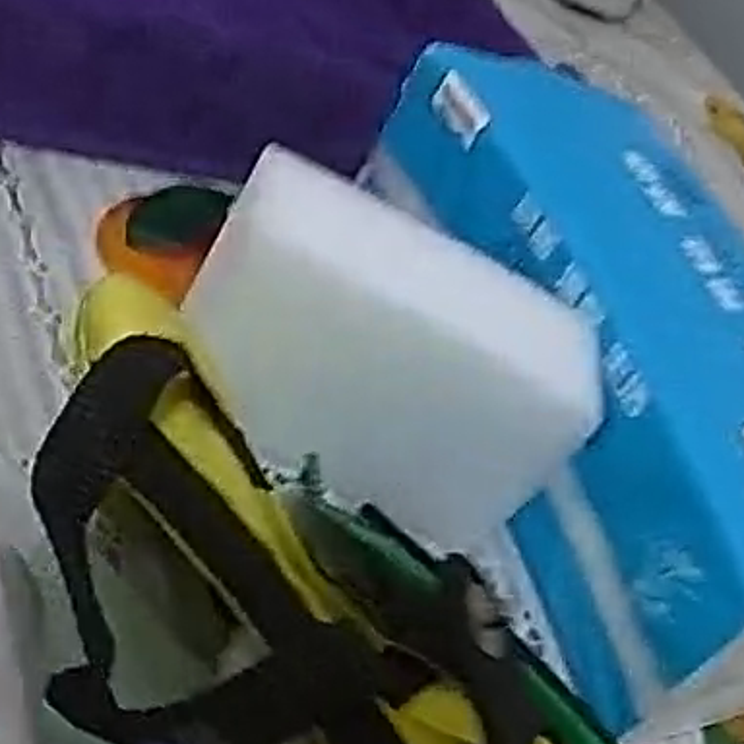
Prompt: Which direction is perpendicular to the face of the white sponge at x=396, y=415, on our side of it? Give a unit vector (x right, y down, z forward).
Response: [0.13, 0.69, -0.71]

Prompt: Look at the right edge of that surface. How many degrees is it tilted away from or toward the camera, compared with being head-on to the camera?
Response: Away by 11°.

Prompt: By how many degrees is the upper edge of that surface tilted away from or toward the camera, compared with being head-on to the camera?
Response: Toward by 46°.

